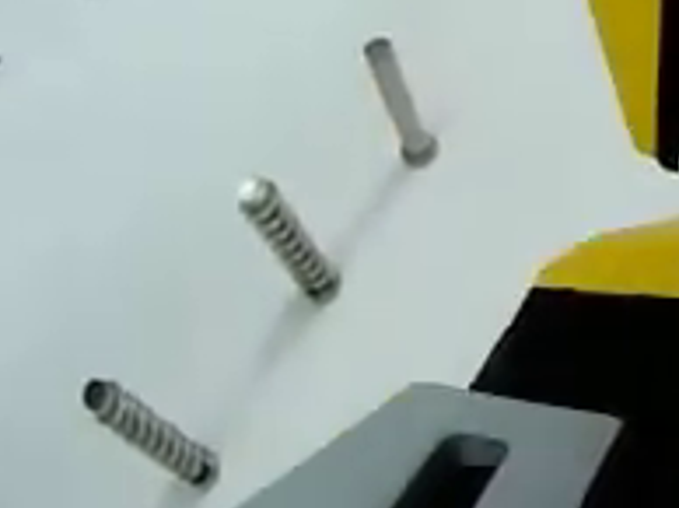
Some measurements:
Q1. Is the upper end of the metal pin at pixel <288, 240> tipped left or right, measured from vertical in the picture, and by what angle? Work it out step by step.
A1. Ends: upper <247, 182>; lower <331, 295>
Result: left by 36°

